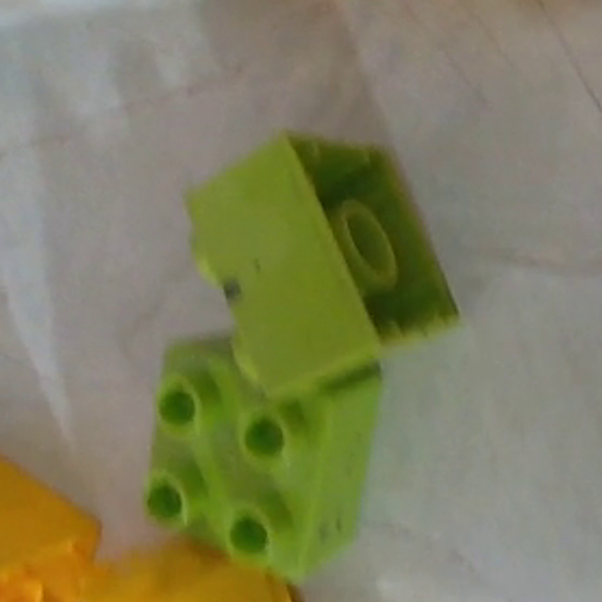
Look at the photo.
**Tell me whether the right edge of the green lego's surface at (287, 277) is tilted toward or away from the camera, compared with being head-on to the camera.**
Toward

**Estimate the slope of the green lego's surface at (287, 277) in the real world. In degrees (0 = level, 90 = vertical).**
1°

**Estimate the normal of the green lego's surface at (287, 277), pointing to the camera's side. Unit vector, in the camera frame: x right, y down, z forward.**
x=-0.48, y=0.10, z=-0.87

